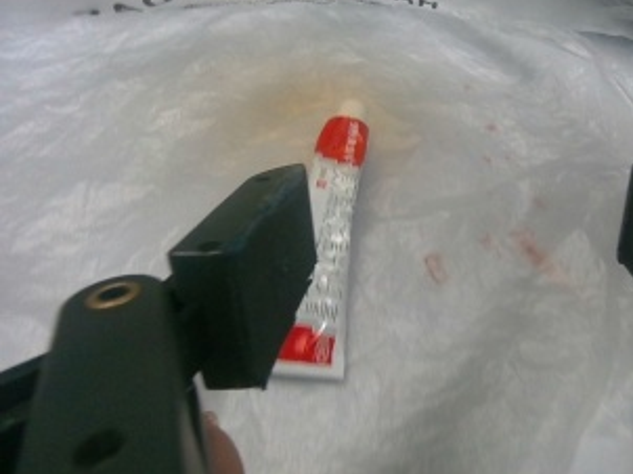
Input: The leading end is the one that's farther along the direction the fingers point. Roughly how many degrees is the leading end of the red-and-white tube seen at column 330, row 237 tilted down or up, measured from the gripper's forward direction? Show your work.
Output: Ends: upper column 343, row 99; lower column 317, row 379
Axis, lower to upper (right, down, forward): x=0.09, y=-0.85, z=0.52
Fingers: x=0.26, y=-0.33, z=0.91
Result: 39° up
